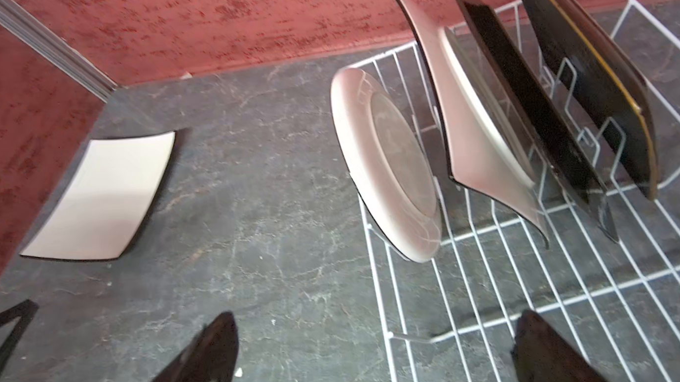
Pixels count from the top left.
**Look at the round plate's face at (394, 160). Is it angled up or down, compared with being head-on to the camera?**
Up.

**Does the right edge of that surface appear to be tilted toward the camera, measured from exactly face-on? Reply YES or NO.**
NO

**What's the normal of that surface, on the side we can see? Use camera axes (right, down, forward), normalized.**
x=0.77, y=-0.37, z=-0.52

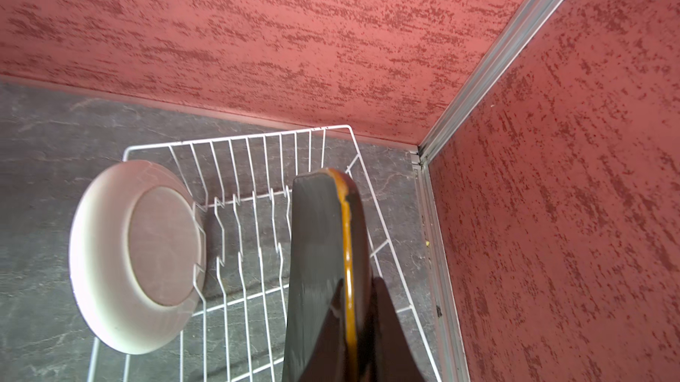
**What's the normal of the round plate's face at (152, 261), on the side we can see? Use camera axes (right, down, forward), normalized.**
x=0.97, y=-0.24, z=0.03

